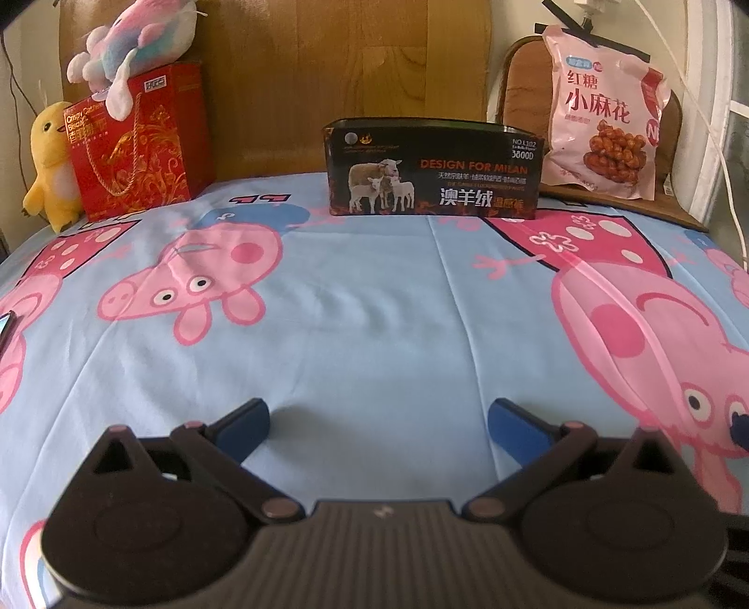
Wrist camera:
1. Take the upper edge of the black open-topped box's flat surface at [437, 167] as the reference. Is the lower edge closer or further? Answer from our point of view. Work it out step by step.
Normal (right, down, forward): [-0.01, 0.56, -0.83]
Result: further
